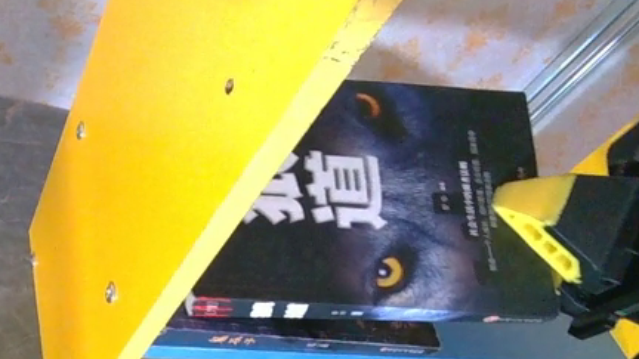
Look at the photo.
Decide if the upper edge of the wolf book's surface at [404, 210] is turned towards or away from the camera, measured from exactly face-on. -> away from the camera
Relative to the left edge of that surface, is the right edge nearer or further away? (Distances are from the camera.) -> further away
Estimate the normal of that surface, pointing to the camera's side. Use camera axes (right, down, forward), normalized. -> x=0.39, y=-0.46, z=-0.80
